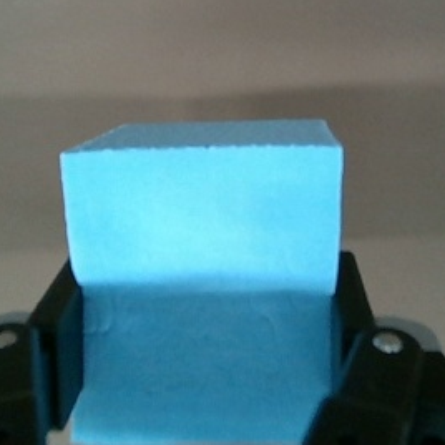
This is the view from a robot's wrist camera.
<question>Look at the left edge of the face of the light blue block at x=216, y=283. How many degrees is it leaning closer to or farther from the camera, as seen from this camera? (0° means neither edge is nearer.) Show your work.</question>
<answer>Normal (right, down, forward): (-0.07, 0.35, -0.93)
Result: Farther by 5°.</answer>
